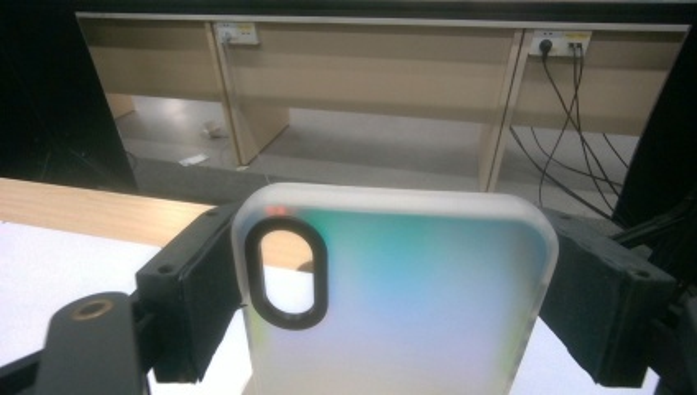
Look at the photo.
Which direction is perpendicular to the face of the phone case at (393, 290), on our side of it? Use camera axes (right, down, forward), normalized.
x=-0.06, y=0.40, z=-0.91
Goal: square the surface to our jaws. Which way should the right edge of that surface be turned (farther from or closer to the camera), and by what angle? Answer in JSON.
{"turn": "farther", "degrees": 4}
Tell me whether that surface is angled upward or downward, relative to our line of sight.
down
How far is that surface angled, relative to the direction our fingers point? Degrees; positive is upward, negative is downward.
-6
